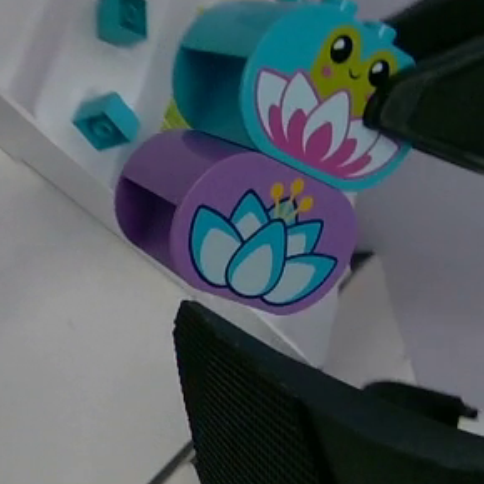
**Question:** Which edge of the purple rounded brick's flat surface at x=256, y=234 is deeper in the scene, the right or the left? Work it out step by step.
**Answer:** Normal (right, down, forward): x=0.58, y=0.33, z=-0.75
Result: Right

